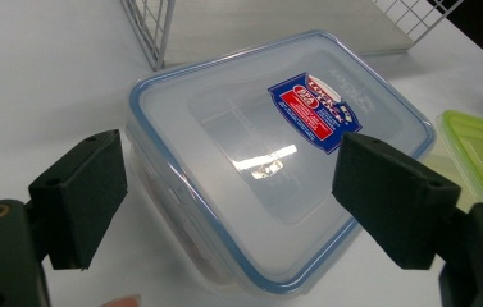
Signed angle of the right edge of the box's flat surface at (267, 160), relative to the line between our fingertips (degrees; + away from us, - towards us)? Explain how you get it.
Normal (right, down, forward): [0.36, -0.50, -0.79]
Line between the fingertips: [0.99, 0.00, 0.11]
Result: 16

